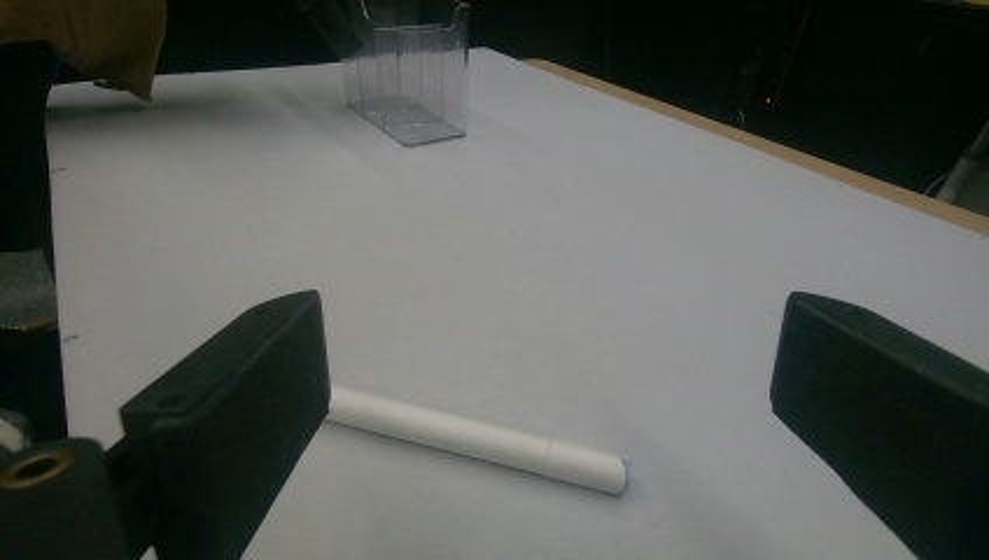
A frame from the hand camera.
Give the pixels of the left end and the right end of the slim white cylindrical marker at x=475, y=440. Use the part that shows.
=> x=328, y=400 and x=627, y=479
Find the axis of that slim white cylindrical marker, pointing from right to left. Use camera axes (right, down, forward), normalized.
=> [-0.96, -0.20, 0.17]
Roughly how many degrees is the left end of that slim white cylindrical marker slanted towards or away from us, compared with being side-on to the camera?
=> 8 deg away
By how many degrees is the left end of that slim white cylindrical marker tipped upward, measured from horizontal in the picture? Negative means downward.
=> 15
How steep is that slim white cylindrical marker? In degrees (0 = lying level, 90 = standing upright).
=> 0 deg
